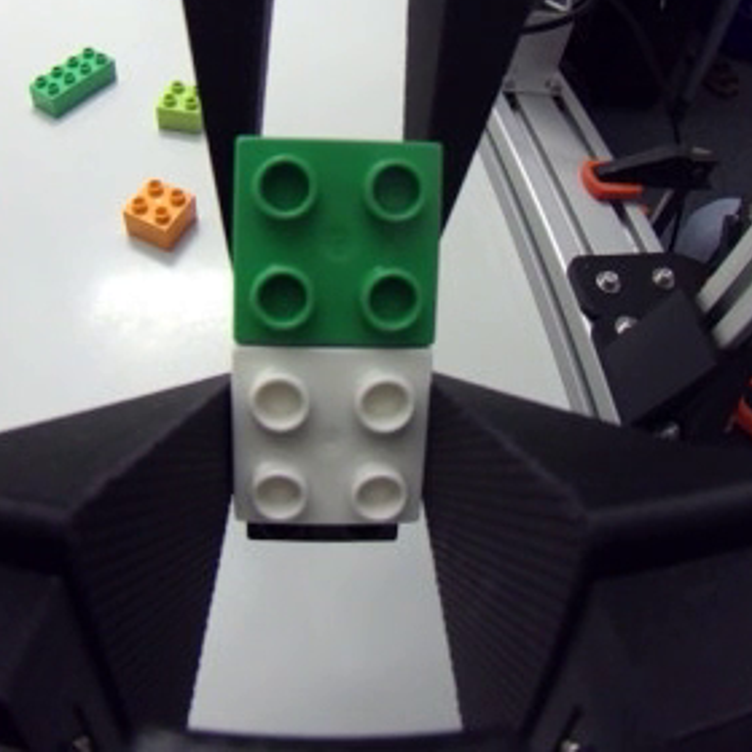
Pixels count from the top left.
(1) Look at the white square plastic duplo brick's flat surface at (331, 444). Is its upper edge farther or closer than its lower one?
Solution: Closer
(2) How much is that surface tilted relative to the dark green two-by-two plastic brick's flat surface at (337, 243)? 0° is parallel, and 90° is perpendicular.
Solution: 3 deg
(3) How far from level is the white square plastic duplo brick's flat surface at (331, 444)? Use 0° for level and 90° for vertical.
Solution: 42 deg
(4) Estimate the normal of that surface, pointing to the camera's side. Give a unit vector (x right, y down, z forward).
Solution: (0.09, 0.24, -0.97)
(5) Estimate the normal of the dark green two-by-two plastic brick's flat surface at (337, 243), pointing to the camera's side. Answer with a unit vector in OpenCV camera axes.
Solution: (0.10, 0.20, -0.97)
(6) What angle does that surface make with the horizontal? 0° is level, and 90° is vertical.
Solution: 39 deg
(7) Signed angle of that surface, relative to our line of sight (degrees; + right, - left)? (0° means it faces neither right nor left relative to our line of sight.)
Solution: 2
